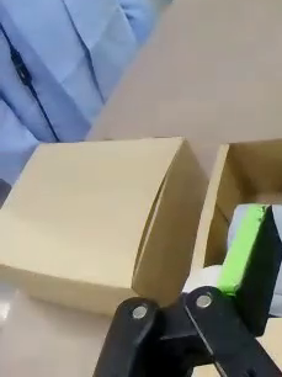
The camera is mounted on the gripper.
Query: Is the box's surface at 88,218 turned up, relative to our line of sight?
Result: Yes
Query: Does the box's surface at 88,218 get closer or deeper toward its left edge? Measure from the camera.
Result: Deeper
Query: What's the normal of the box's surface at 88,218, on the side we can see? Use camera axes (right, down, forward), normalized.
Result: x=-0.38, y=-0.62, z=-0.69
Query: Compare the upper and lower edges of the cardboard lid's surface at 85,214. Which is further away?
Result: Upper
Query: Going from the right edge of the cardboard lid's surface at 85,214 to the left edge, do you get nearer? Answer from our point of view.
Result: No
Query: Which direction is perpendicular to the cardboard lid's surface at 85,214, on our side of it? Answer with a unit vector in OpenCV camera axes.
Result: x=-0.38, y=-0.62, z=-0.69
